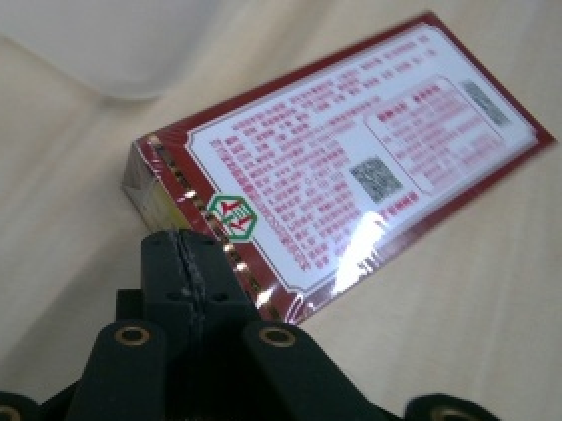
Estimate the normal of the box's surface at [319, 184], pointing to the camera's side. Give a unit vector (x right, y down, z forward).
(0.47, -0.36, -0.80)
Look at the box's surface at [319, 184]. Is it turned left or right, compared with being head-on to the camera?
Right.
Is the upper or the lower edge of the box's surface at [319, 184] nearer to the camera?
Lower.
